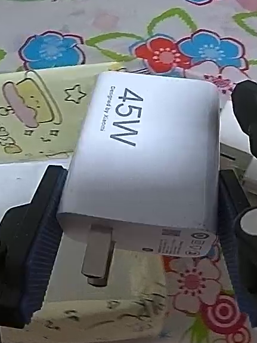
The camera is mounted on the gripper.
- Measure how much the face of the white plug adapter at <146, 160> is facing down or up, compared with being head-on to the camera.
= 27 degrees up.
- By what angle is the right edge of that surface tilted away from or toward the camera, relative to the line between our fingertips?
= 1 degree toward the camera.
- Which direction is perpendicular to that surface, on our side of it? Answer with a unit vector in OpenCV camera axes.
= (-0.02, -0.43, -0.90)
